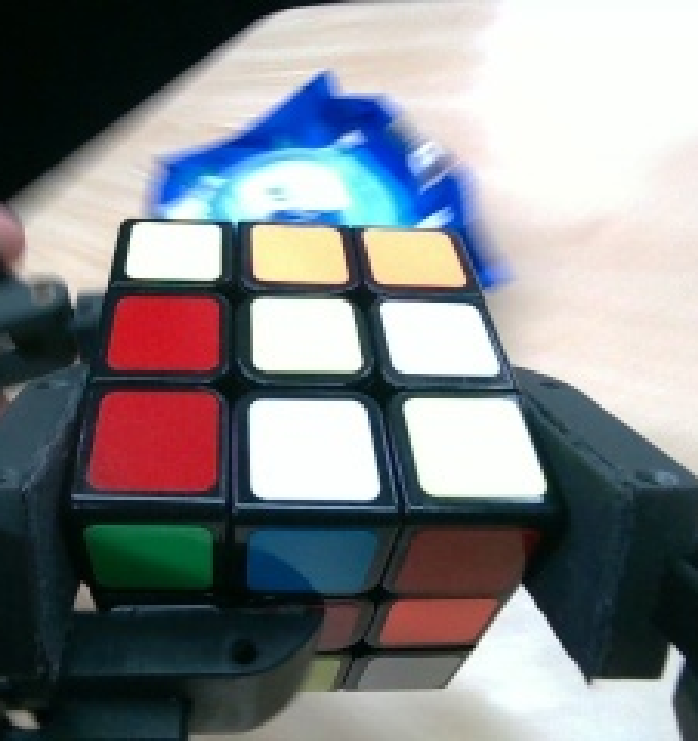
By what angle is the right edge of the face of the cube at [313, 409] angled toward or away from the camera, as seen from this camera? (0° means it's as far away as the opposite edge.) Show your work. Normal (right, down, forward): (0.17, -0.67, -0.72)
Result: Away from the camera by 10°
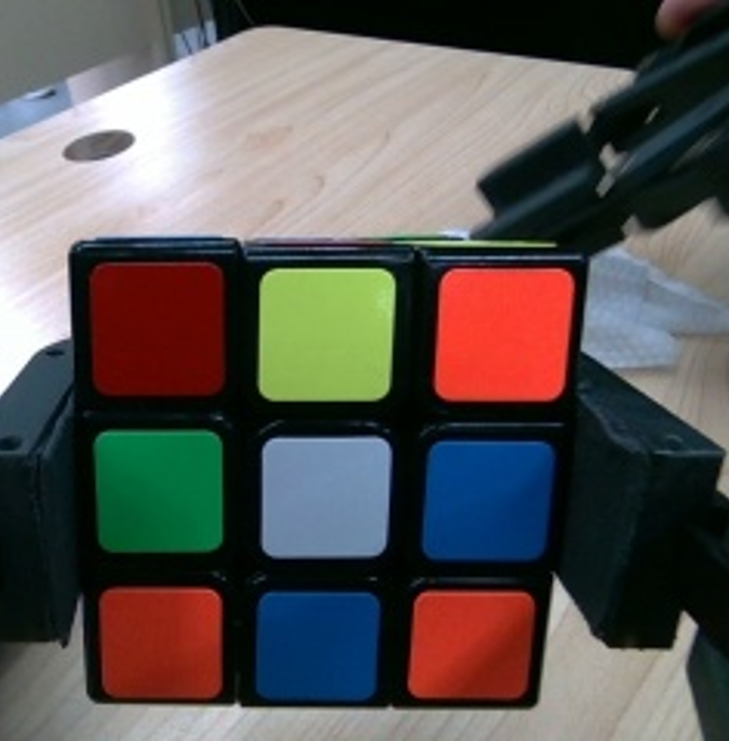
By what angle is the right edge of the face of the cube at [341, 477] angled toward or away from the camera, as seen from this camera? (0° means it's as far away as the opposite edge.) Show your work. Normal (right, down, forward): (0.16, 0.13, -0.98)
Result: Away from the camera by 7°
